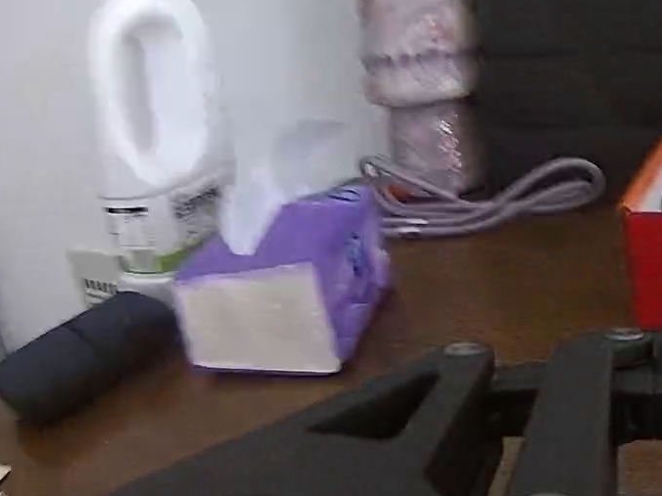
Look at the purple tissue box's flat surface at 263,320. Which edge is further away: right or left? The left edge
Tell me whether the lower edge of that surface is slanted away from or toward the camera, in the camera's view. Away from the camera
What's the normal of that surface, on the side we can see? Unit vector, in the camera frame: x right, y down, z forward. (-0.31, 0.35, -0.88)
